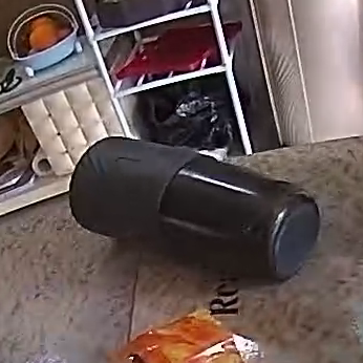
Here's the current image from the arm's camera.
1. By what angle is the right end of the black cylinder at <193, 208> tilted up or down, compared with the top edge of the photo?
19° down
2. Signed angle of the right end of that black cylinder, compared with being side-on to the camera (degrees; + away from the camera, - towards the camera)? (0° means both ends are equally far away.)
-34
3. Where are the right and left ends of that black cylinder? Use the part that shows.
<311, 252> and <74, 169>
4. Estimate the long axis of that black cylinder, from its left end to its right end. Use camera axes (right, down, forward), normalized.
(0.78, 0.28, -0.56)
